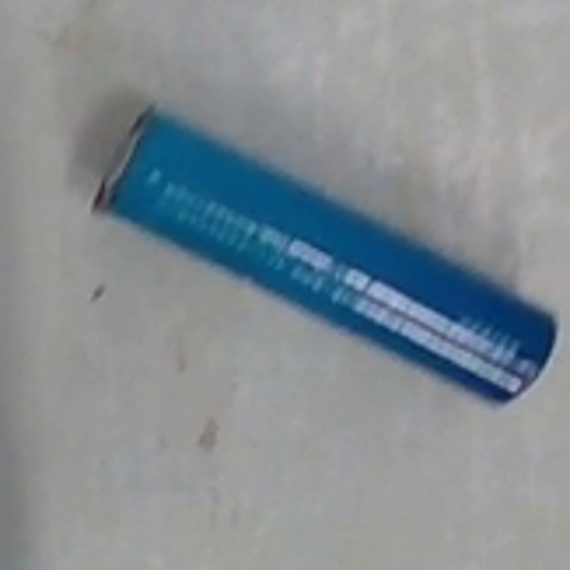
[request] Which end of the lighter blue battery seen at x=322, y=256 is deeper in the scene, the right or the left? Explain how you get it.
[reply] Ends: right x=544, y=372; left x=116, y=150
Axis, left to right (right, down, forward): x=0.84, y=0.46, z=0.28
Result: right
